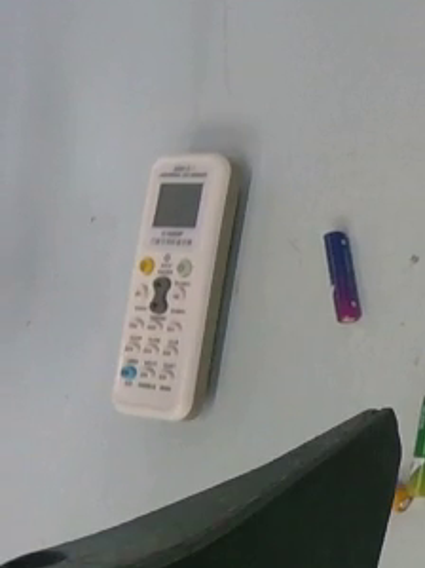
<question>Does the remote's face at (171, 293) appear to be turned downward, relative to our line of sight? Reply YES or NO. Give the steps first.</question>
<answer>Normal (right, down, forward): x=-0.72, y=-0.17, z=-0.67
Result: NO</answer>
